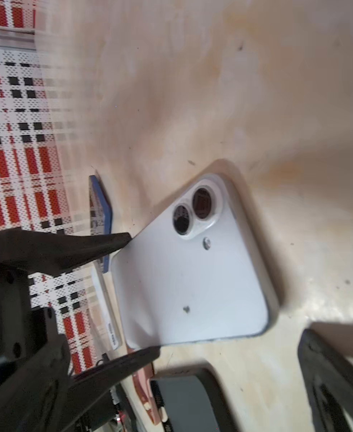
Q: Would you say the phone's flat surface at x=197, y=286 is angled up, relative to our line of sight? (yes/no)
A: No.
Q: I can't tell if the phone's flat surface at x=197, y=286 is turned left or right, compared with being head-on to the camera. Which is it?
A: Left.
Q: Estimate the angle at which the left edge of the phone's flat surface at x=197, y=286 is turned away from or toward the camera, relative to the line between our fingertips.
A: Away from the camera by 51°.
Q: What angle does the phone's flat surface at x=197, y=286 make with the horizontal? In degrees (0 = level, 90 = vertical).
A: 9°.
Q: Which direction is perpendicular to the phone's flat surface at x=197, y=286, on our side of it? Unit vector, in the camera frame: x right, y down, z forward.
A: x=-0.78, y=0.13, z=-0.61
